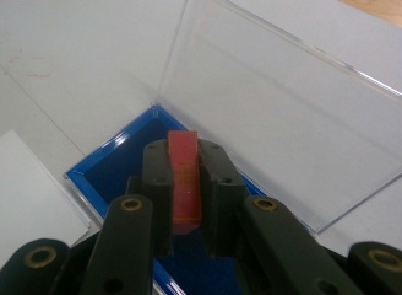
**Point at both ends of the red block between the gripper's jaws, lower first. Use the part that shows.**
(190, 233) and (182, 130)

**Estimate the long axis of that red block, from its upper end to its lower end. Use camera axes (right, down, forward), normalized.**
[0.10, 0.87, -0.48]

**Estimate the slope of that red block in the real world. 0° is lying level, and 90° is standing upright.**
1°.

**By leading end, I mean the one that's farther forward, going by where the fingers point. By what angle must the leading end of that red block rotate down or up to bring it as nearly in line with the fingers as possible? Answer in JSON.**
{"turn": "down", "degrees": 42}

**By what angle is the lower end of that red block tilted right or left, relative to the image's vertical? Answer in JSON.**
{"direction": "right", "degrees": 5}

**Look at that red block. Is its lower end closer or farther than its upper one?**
Closer.

